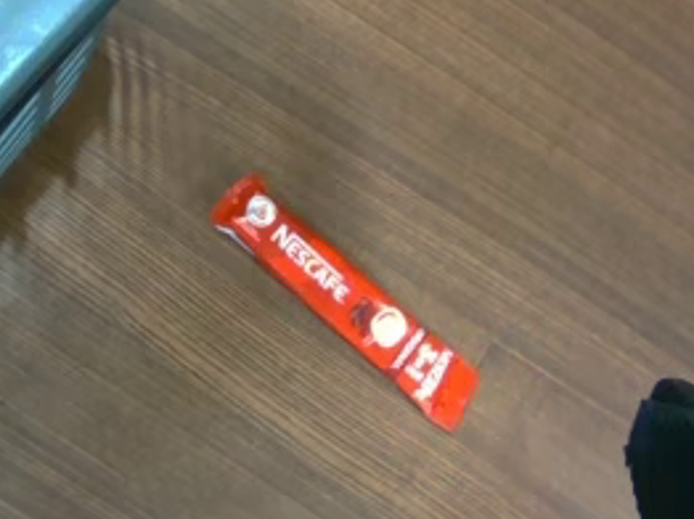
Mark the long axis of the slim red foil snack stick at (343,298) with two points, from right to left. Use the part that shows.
(468,411) and (228,193)
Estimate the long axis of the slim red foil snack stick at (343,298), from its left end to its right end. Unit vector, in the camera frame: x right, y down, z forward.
x=0.73, y=0.66, z=0.17
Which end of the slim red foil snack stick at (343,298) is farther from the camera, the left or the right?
right
